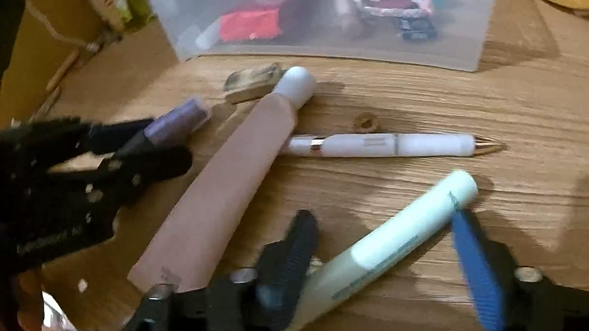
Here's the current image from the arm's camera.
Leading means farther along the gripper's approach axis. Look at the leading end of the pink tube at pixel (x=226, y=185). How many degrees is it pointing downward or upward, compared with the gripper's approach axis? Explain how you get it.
Ends: upper (x=310, y=72); lower (x=158, y=304)
Axis, lower to upper (right, down, forward): x=0.47, y=-0.76, z=0.44
Fingers: x=0.28, y=-0.32, z=0.91
Result: up by 35°

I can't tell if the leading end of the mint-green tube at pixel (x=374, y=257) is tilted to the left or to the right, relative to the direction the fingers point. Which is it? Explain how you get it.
Ends: right (x=471, y=174); left (x=271, y=330)
Axis, left to right (right, down, forward): x=0.84, y=-0.54, z=0.11
Fingers: x=0.28, y=-0.32, z=0.91
Result: right

